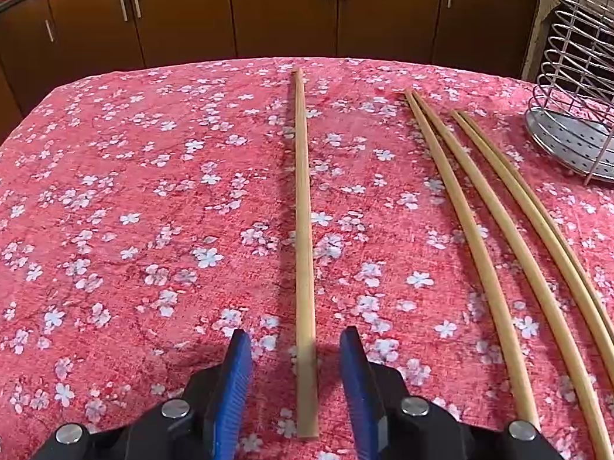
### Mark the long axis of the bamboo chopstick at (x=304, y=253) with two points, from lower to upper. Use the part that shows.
(x=307, y=437) and (x=299, y=68)

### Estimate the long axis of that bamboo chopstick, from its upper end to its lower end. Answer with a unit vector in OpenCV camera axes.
x=0.02, y=0.75, z=-0.66

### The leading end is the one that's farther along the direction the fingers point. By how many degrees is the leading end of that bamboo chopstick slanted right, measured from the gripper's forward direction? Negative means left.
0

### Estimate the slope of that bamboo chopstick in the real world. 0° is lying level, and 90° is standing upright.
0 degrees

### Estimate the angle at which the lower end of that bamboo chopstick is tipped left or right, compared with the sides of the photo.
1 degree right

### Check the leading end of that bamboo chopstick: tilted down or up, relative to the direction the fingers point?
Up

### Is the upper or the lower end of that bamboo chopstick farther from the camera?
Upper

